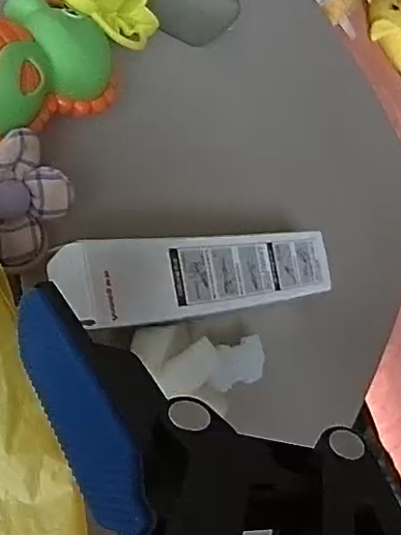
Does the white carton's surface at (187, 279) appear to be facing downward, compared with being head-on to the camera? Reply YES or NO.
NO
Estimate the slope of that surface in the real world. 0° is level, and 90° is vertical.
1°.
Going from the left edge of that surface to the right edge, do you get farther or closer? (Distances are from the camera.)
Farther.
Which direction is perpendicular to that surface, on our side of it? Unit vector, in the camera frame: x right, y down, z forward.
(0.72, -0.25, -0.65)
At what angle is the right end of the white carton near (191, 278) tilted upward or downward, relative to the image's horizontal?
7° up.
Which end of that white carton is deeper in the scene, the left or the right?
Right.
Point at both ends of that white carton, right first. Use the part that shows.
(330, 258) and (48, 292)
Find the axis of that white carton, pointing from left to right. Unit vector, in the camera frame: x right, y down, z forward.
(0.66, -0.05, 0.75)
